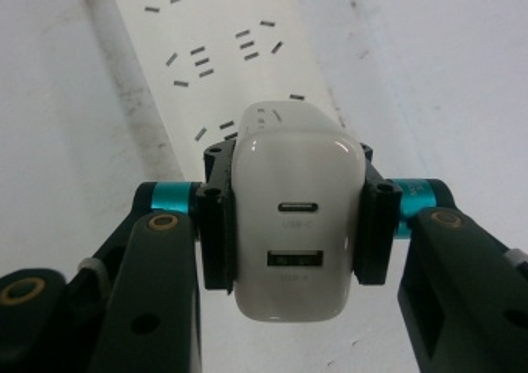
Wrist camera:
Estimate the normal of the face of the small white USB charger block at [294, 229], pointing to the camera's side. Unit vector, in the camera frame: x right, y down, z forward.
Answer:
x=0.02, y=0.29, z=-0.96
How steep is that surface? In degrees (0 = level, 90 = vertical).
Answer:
17°
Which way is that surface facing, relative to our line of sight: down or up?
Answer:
down
